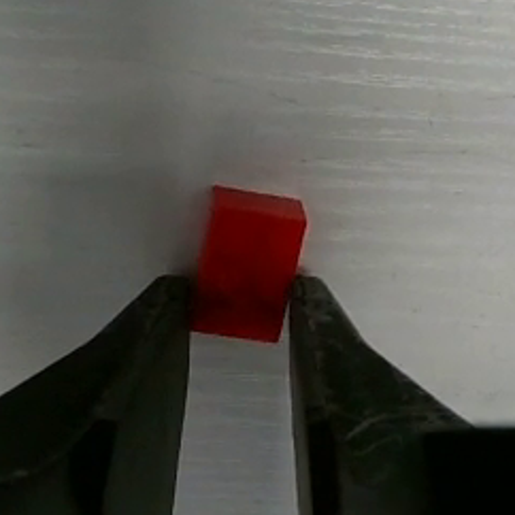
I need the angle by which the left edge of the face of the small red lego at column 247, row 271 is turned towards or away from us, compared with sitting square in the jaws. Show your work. Normal (right, down, forward): [0.04, 0.45, -0.89]
Line between the fingertips: [1.00, 0.00, -0.02]
Result: Towards by 3 deg.
